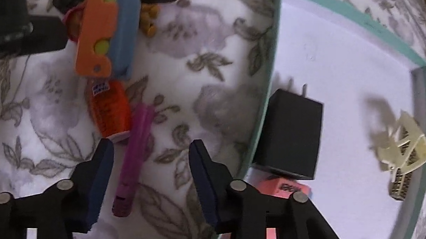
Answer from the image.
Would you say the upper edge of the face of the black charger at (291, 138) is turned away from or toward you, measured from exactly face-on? away from me
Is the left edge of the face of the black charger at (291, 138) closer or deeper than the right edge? closer
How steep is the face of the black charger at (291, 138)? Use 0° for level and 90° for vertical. 5 deg
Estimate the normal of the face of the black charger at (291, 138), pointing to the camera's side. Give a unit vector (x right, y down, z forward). (0.10, -0.26, -0.96)
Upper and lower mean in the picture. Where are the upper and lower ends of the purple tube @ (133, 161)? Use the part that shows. (147, 104) and (119, 217)
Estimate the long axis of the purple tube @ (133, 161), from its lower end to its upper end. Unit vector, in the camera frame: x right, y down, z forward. (0.15, -0.97, 0.21)
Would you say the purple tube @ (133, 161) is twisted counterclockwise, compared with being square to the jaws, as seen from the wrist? no
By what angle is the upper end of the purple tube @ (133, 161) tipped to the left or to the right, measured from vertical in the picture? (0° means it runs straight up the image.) 14 deg to the right
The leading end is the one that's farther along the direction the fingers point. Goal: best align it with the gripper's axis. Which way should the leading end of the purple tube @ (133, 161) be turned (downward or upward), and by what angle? turn it 58 deg downward
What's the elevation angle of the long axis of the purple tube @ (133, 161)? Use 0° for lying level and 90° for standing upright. 2 deg
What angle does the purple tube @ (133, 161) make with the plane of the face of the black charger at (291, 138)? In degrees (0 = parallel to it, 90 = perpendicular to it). 4 deg
